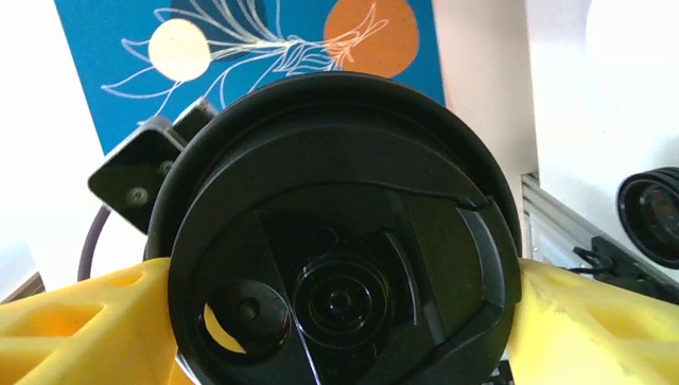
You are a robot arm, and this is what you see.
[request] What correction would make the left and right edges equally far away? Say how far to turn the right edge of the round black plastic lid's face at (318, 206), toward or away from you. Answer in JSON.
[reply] {"turn": "away", "degrees": 2}
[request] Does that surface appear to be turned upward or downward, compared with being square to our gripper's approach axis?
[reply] up
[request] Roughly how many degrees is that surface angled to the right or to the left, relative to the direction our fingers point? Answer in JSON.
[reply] {"direction": "right", "degrees": 1}
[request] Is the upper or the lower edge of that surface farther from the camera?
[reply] the lower edge
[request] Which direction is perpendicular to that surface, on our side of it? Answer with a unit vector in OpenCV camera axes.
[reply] (0.01, 0.28, -0.96)
